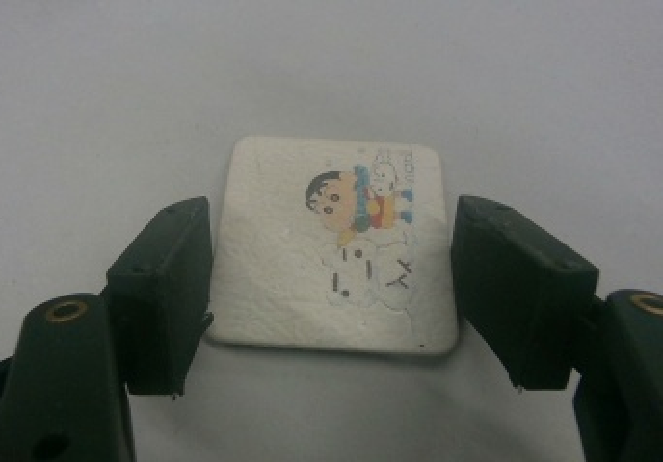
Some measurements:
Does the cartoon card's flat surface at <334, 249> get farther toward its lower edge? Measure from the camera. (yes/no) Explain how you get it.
Normal (right, down, forward): (0.06, -0.40, -0.91)
Result: No.
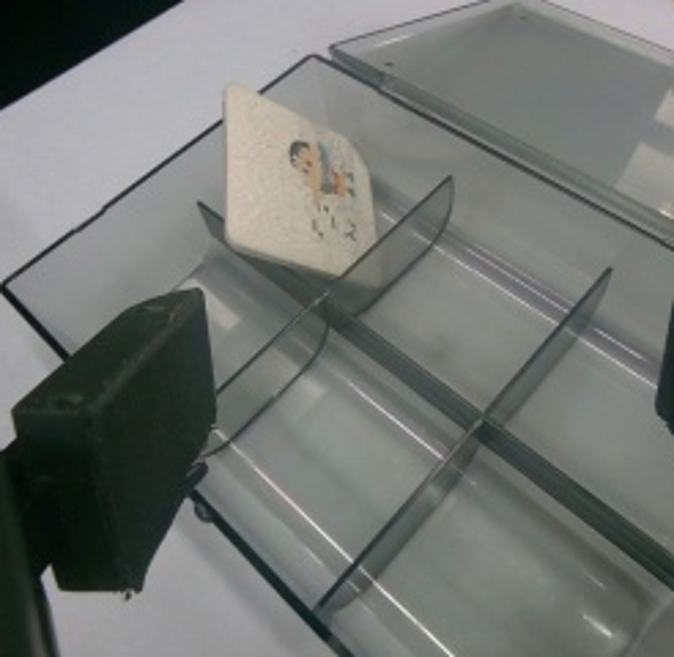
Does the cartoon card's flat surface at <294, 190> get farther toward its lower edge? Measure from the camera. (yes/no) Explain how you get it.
Normal (right, down, forward): (0.63, -0.32, -0.71)
Result: No.
